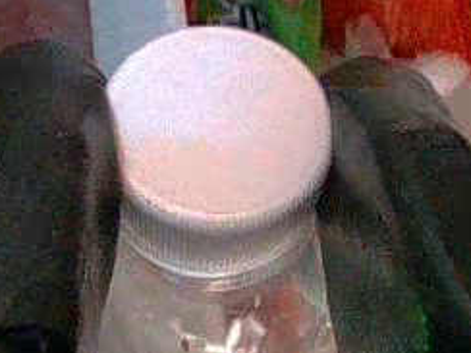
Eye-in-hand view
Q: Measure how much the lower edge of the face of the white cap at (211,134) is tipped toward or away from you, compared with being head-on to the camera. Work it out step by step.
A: Normal (right, down, forward): (0.06, -0.36, -0.93)
Result: Toward me by 24°.
